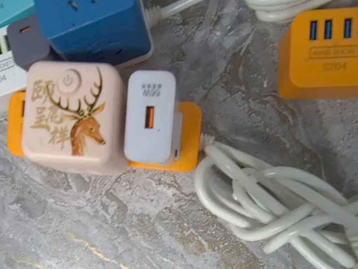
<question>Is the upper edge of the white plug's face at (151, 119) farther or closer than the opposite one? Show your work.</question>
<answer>Normal (right, down, forward): x=-0.03, y=-0.11, z=-0.99
Result: farther</answer>
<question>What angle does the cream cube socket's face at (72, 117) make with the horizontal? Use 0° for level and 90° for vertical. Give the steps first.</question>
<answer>Normal (right, down, forward): x=-0.02, y=-0.19, z=-0.98
Up: x=-0.05, y=-0.16, z=-0.99
Result: 2°</answer>
